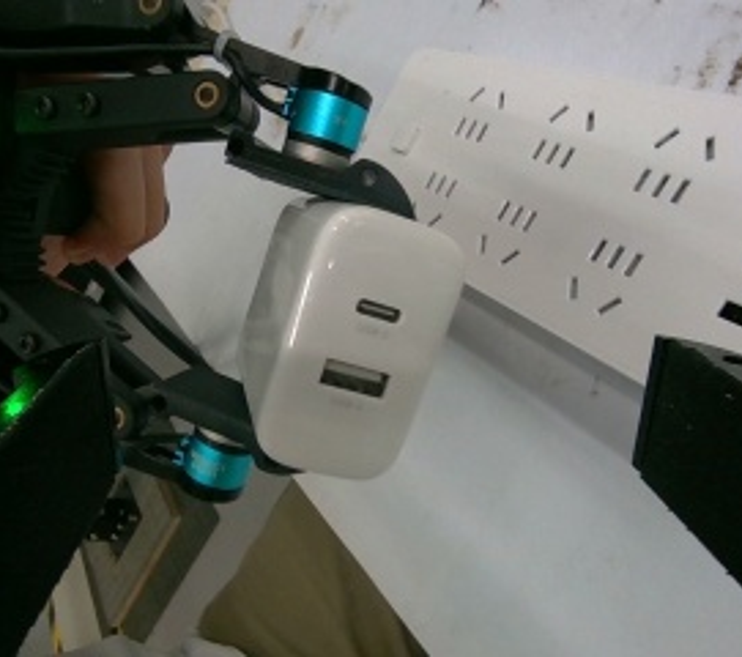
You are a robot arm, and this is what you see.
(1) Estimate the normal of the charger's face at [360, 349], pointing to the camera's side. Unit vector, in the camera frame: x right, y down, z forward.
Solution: (0.19, 0.24, -0.95)
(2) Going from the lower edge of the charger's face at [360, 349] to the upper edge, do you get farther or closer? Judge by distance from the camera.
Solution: Closer.
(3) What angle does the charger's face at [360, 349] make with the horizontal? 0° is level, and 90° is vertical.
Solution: 60 deg.
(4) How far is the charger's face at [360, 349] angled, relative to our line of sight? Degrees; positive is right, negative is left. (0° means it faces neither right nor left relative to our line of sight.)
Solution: 10
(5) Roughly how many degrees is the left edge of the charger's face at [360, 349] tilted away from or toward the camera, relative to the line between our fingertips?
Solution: 5 deg toward.
